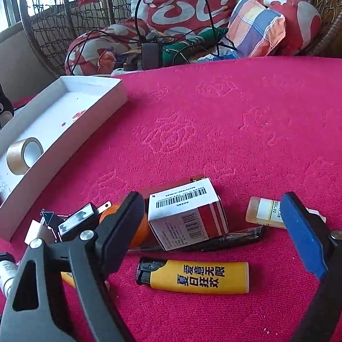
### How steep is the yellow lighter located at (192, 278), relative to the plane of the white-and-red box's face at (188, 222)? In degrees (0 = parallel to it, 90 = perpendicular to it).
17°

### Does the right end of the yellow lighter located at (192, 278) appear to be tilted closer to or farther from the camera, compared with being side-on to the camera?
closer

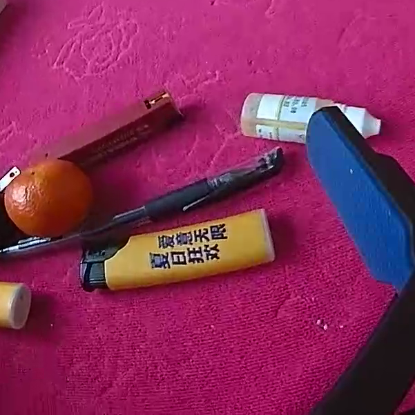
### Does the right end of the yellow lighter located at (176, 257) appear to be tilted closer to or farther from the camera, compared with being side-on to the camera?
closer

